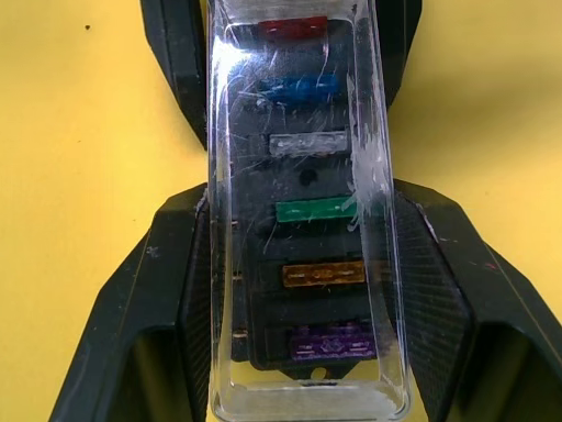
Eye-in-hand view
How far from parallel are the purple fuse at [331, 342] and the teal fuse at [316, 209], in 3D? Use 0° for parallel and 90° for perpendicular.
9°
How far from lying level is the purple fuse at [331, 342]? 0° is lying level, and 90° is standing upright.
7°
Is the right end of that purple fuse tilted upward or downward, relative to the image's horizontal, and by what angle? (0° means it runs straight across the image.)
2° up
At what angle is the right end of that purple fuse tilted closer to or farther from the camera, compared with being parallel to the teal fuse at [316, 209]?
7° closer
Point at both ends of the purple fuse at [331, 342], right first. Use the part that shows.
[373, 341] and [290, 344]
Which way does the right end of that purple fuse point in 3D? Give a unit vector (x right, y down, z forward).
[1.00, -0.06, -0.04]
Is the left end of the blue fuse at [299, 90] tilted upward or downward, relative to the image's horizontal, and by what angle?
1° down
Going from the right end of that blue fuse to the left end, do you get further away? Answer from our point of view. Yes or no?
no
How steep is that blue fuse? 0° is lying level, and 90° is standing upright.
2°
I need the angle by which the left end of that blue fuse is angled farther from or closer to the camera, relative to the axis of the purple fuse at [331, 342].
8° closer
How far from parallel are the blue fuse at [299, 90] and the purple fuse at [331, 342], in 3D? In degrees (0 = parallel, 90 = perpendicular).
9°
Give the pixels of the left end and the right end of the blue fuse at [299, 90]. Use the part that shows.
[260, 90] and [338, 89]
